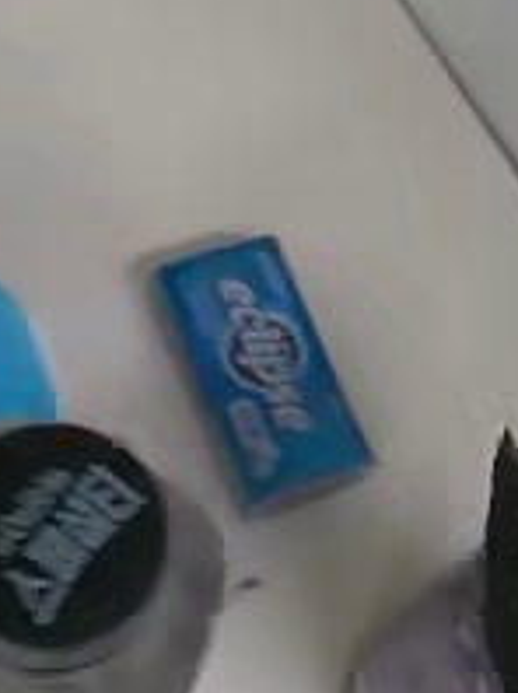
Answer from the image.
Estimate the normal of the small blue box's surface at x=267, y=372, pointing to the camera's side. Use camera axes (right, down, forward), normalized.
x=0.18, y=-0.38, z=-0.91

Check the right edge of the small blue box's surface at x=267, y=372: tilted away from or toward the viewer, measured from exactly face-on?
Away from the viewer.

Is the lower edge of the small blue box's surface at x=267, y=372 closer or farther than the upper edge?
Closer.

